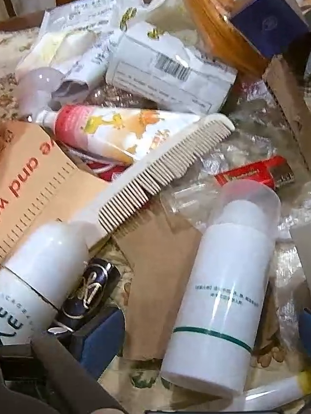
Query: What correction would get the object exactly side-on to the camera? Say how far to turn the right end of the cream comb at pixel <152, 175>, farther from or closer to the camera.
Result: turn it closer to the camera by 7 deg
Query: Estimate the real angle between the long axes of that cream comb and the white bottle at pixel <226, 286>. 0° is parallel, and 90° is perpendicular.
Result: 39 deg
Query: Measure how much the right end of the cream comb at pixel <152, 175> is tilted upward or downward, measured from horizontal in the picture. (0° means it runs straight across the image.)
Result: up by 39 deg
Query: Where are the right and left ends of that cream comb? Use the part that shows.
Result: <227, 116> and <79, 236>
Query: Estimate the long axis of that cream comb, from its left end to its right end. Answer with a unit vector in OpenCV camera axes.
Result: x=0.77, y=-0.64, z=0.07
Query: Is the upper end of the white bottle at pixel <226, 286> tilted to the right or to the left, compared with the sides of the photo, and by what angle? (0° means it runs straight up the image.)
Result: right by 15 deg
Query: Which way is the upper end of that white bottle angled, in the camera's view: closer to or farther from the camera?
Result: farther
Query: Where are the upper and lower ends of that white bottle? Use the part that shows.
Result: <253, 181> and <198, 391>
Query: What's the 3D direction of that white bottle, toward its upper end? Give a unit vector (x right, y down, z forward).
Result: x=0.34, y=-0.75, z=0.58
